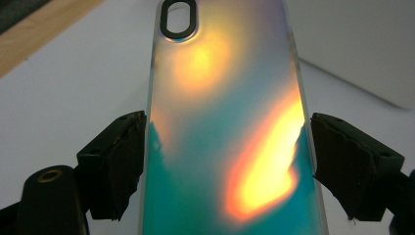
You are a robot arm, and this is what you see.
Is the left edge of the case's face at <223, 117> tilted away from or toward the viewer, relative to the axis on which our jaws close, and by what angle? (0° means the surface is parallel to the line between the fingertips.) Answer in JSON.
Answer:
{"direction": "away", "degrees": 2}
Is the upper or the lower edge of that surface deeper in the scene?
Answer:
the upper edge
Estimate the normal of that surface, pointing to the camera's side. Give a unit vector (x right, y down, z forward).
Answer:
x=-0.03, y=-0.35, z=-0.94
